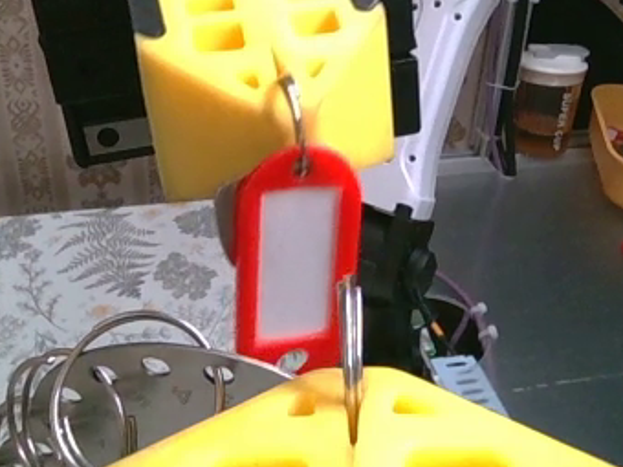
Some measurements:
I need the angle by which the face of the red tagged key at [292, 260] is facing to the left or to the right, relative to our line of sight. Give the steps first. Normal (right, down, forward): x=0.21, y=0.44, z=-0.87
Result: right by 12°
